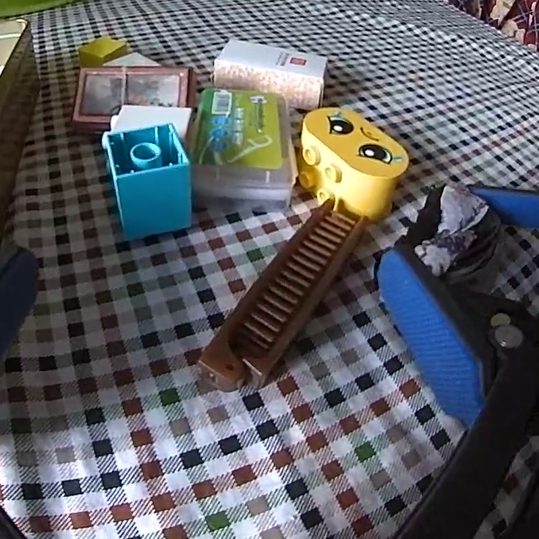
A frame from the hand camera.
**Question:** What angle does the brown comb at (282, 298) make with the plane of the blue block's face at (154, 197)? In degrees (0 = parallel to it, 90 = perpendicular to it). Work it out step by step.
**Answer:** Ends: upper (344, 206); lower (214, 385)
Axis, lower to upper (right, down, forward): [0.50, -0.65, 0.58]
Other normal: [0.42, 0.75, -0.51]
Result: 35°

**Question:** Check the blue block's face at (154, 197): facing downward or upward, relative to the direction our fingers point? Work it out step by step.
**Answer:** Normal (right, down, forward): [0.42, 0.75, -0.51]
Fingers: [-0.15, -0.57, 0.81]
Result: down

